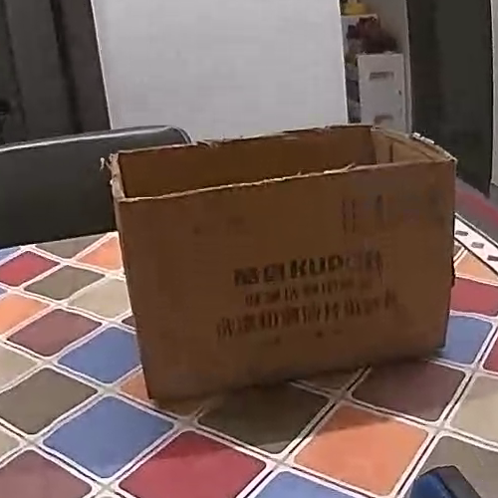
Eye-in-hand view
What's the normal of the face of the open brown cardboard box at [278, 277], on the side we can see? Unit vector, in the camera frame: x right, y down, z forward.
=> [0.20, 0.37, -0.91]
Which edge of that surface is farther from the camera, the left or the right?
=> Right.
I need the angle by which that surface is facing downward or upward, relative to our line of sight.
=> 25 degrees down.
